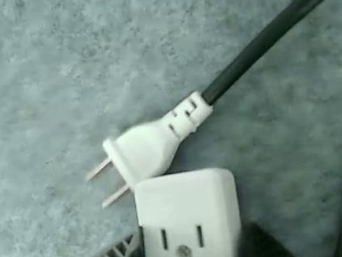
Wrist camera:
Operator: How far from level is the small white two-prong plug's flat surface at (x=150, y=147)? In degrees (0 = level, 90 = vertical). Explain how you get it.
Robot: Normal (right, down, forward): x=-0.20, y=-0.10, z=-0.98
Up: x=-0.41, y=-0.12, z=-0.90
Result: 13 deg
